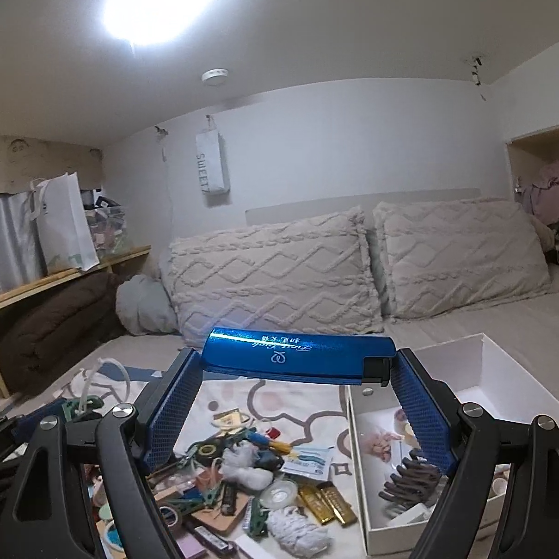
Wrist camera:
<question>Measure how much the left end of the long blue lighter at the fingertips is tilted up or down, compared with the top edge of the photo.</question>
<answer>4° up.</answer>
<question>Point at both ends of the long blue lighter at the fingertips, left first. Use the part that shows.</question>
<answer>column 201, row 349 and column 398, row 362</answer>
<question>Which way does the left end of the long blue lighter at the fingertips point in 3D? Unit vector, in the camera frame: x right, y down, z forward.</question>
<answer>x=-0.98, y=-0.04, z=0.18</answer>
